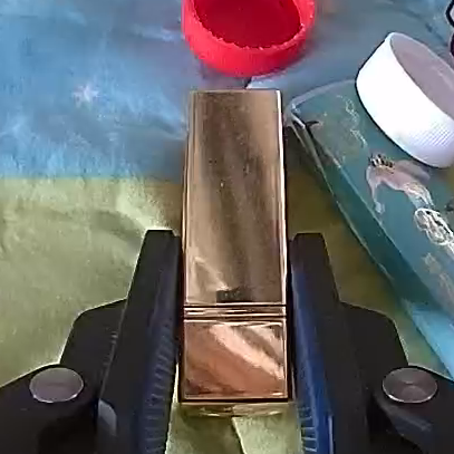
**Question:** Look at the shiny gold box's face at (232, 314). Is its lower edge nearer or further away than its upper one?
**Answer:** Nearer

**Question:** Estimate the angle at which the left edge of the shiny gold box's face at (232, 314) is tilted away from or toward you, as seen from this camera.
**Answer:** 2 degrees toward me

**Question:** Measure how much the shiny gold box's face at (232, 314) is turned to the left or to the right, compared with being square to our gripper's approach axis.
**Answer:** 2 degrees to the right

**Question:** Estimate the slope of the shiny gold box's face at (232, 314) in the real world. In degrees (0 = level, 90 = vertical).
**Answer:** 11 degrees

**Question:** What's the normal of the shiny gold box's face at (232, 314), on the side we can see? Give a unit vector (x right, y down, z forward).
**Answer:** x=0.03, y=-0.27, z=-0.96

